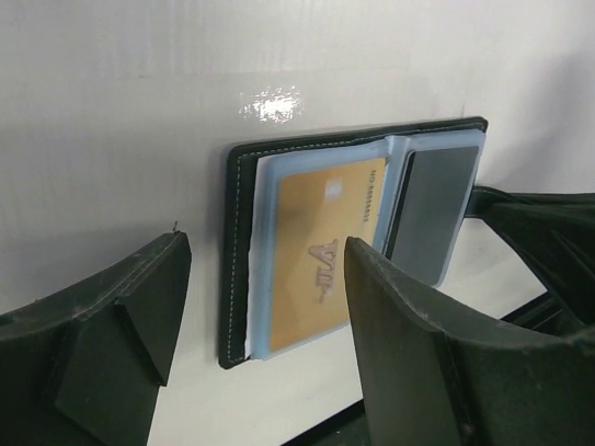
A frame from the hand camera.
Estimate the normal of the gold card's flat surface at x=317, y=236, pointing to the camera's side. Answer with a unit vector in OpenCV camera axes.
[0.61, 0.32, -0.73]
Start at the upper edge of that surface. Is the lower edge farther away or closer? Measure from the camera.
Farther away
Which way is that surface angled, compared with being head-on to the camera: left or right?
Right
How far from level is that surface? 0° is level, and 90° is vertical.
7 deg
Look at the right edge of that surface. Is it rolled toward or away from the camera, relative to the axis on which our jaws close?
Away
